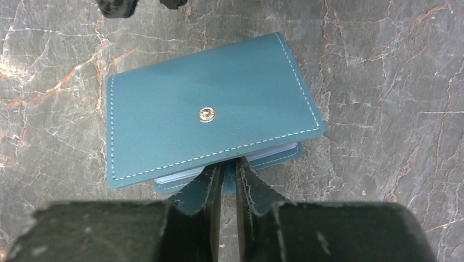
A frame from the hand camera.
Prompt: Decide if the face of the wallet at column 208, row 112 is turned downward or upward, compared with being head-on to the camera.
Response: Upward

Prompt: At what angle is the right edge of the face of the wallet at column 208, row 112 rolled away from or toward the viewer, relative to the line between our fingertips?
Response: Toward the viewer by 7 degrees

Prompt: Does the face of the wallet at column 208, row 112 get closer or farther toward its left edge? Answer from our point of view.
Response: Farther

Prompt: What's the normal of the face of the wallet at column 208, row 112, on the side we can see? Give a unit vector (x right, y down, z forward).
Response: [-0.11, -0.44, -0.89]

